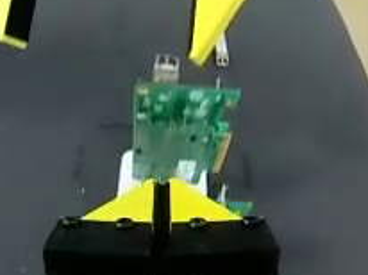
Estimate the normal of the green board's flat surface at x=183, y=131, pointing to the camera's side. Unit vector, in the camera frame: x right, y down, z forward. x=-0.02, y=0.80, z=-0.60
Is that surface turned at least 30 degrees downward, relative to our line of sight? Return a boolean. true
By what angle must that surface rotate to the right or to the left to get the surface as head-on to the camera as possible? turn it to the right by 2 degrees
